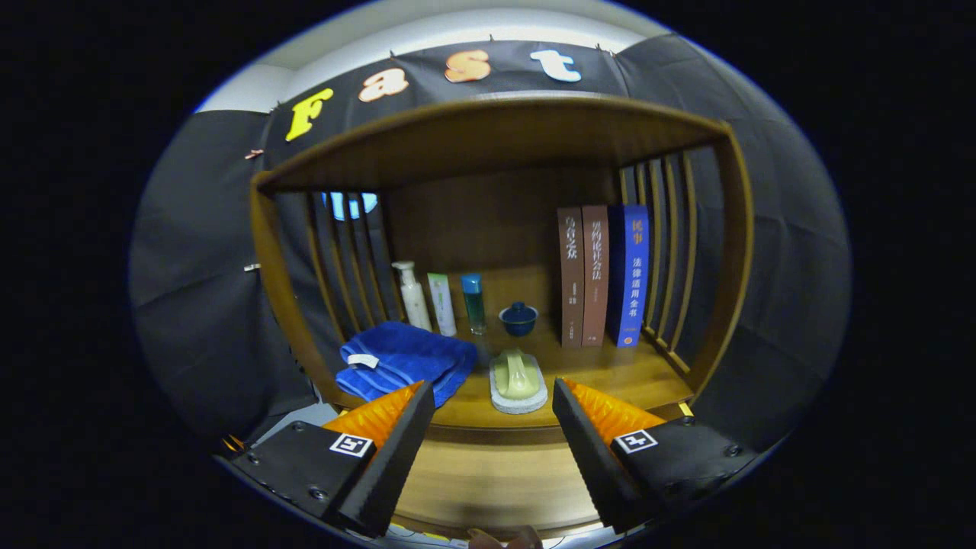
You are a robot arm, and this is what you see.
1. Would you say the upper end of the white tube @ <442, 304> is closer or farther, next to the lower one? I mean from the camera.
closer
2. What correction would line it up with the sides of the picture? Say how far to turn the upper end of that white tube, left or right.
turn it 11 deg right
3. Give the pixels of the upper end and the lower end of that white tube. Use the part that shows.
<436, 272> and <449, 336>
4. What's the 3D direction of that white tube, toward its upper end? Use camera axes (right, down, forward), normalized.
[-0.11, -0.98, -0.18]
